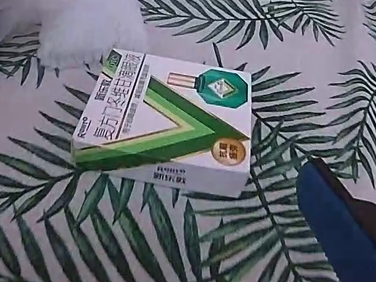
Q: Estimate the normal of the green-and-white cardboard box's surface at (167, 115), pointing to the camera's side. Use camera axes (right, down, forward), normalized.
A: [0.13, -0.61, -0.78]
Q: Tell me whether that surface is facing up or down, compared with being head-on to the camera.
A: up
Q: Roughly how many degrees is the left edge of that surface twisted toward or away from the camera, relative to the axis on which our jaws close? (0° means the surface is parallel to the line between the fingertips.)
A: toward by 2°
